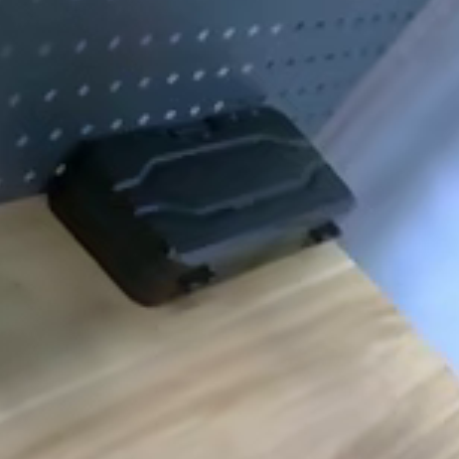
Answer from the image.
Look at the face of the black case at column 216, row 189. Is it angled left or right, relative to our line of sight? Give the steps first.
Normal (right, down, forward): (0.58, -0.68, -0.44)
Result: Right.
